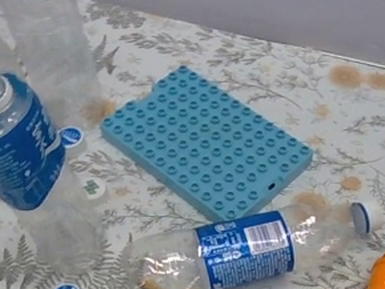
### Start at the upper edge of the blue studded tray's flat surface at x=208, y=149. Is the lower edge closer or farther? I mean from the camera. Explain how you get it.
Normal (right, down, forward): x=-0.05, y=-0.69, z=-0.73
Result: closer

